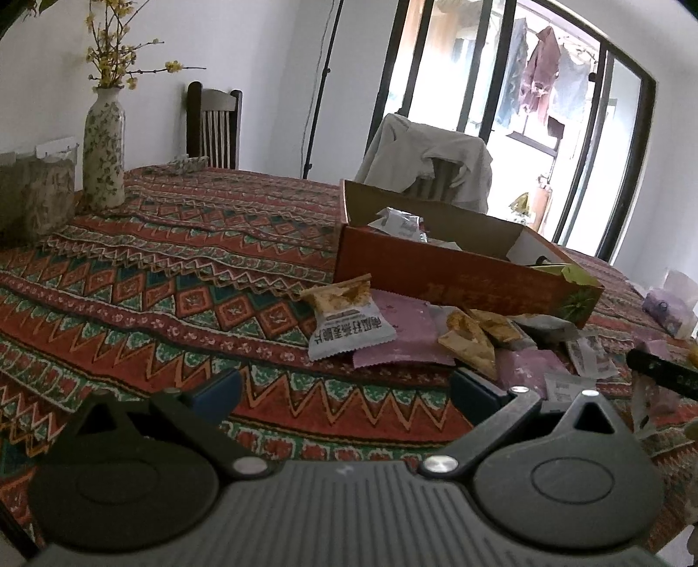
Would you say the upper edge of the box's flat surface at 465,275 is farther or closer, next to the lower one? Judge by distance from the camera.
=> closer
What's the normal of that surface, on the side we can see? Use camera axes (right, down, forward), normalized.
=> [0.02, 0.50, -0.86]
